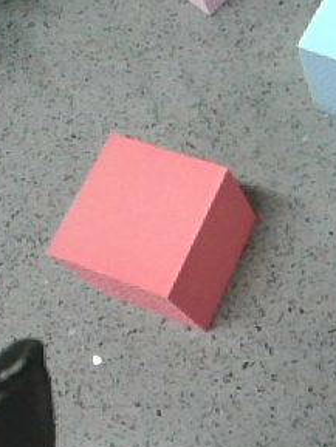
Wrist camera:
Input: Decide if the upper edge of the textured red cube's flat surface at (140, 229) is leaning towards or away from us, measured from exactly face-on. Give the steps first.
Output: Normal (right, down, forward): (-0.30, -0.36, -0.88)
Result: away from us
